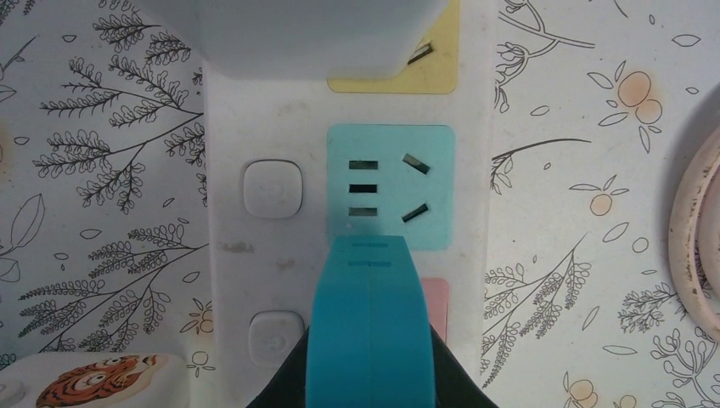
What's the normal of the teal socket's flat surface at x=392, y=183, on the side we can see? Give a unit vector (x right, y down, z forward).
x=0.06, y=0.13, z=-0.99
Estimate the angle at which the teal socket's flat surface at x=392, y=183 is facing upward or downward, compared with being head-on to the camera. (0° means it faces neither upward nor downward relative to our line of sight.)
Down by 4°.
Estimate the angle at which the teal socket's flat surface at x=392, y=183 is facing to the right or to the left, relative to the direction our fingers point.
Right by 5°.
